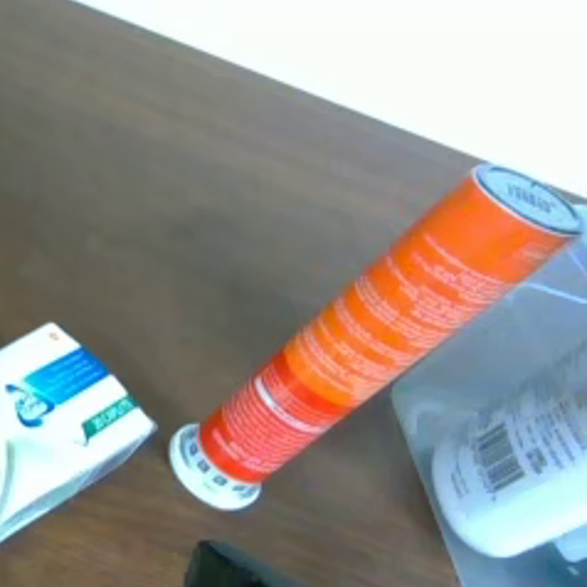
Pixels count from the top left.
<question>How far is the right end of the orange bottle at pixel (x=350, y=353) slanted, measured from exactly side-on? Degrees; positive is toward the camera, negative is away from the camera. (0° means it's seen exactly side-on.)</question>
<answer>32</answer>
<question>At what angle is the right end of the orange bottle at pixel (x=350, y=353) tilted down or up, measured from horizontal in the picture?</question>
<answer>40 degrees up</answer>
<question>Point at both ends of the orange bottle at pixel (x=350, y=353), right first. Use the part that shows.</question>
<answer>(x=548, y=189) and (x=187, y=488)</answer>
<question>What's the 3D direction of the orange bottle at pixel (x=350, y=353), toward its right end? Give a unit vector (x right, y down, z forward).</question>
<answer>(0.58, -0.66, -0.49)</answer>
